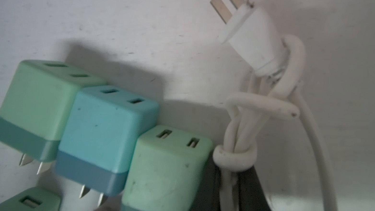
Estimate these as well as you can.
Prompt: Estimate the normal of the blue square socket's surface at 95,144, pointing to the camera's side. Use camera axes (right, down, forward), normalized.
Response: (-0.36, 0.16, -0.92)

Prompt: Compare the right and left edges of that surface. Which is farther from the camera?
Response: The left edge.

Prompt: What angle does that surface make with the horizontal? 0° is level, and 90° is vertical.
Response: 3°.

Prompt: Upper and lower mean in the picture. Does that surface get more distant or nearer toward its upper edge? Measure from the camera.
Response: Nearer.

